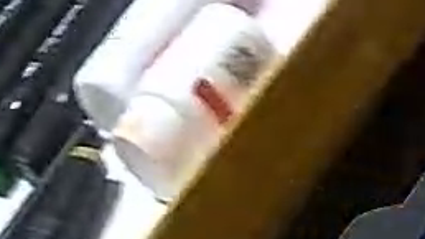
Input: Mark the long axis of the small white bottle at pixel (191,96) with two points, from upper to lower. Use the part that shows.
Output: (251,16) and (134,176)
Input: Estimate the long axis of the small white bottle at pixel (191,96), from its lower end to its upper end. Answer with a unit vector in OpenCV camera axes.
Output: x=0.59, y=-0.75, z=0.31
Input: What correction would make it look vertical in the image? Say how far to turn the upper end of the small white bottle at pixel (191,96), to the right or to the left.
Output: Turn it to the left by 36°.
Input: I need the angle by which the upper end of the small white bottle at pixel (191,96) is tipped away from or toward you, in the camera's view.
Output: Away from me by 18°.
